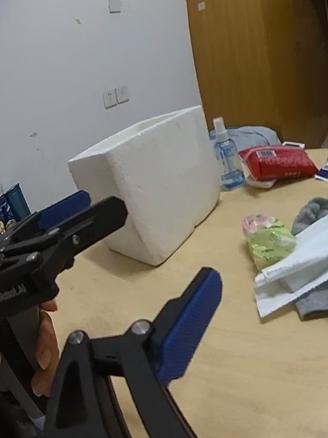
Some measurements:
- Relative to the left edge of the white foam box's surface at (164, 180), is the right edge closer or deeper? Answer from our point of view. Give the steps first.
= Normal (right, down, forward): (0.62, 0.09, -0.78)
Result: Deeper.
